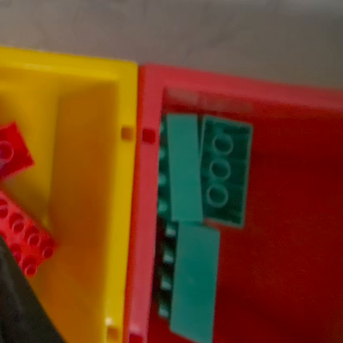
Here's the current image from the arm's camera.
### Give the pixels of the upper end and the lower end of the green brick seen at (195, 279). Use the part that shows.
(199, 224) and (190, 342)

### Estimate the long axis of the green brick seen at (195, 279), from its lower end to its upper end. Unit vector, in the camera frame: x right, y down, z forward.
(0.14, -0.99, -0.05)

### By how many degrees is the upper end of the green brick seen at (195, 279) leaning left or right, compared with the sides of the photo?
right by 4 degrees

